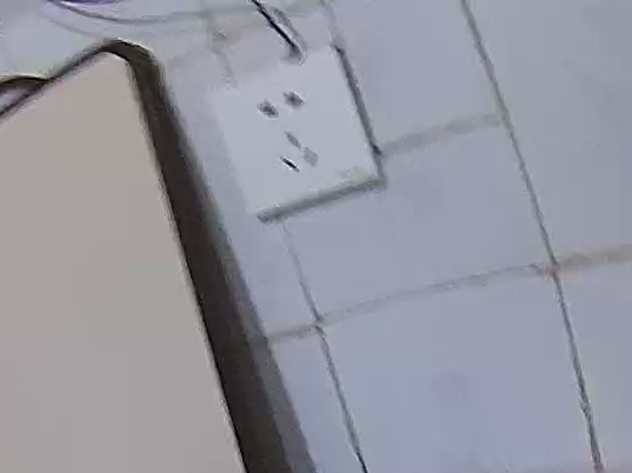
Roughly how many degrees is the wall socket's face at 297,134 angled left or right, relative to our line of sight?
25° left.
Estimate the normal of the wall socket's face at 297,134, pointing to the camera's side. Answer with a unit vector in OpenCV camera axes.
x=-0.40, y=0.09, z=-0.91
